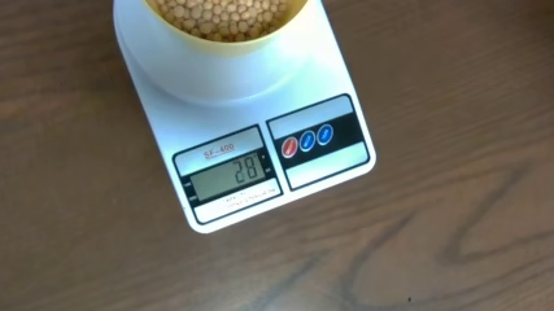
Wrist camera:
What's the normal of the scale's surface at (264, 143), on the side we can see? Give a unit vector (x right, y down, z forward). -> x=0.15, y=-0.11, z=-0.98
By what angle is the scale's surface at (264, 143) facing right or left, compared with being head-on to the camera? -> 7 deg right.
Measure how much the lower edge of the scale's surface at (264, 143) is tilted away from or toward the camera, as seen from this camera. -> 8 deg toward the camera.
